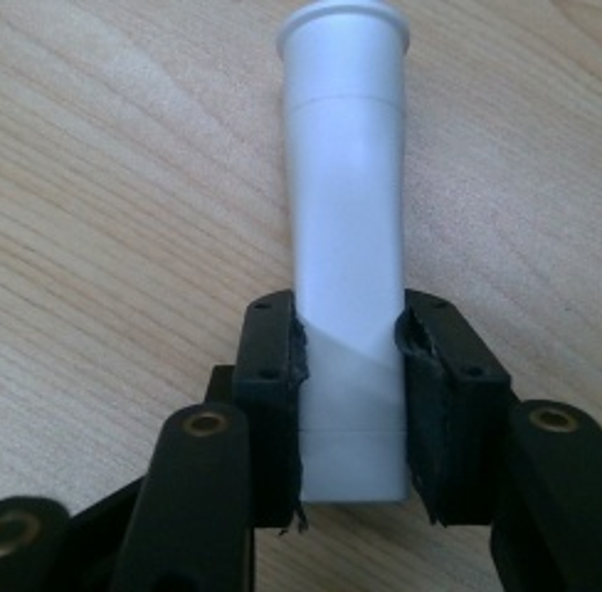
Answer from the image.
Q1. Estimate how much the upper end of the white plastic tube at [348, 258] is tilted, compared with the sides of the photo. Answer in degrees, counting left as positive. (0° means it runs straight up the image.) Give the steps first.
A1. Ends: upper [338, 0]; lower [357, 501]
Result: 2

